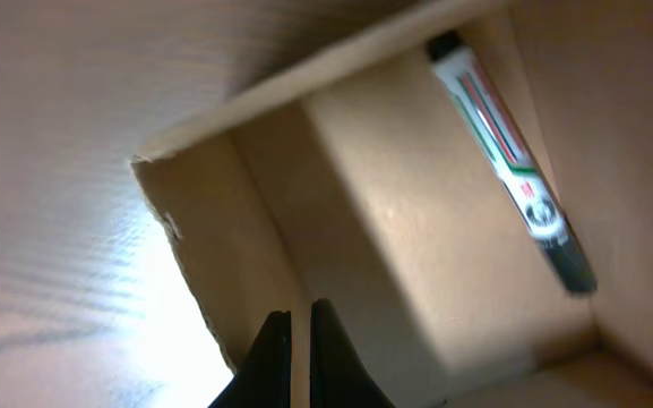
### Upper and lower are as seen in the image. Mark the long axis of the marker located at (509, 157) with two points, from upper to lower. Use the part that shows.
(438, 35) and (587, 294)

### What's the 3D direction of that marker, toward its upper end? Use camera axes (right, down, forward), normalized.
[-0.56, -0.78, -0.26]

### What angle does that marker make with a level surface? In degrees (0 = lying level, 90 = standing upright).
0°

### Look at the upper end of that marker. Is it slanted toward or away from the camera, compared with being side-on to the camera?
Toward

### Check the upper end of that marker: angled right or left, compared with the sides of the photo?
Left

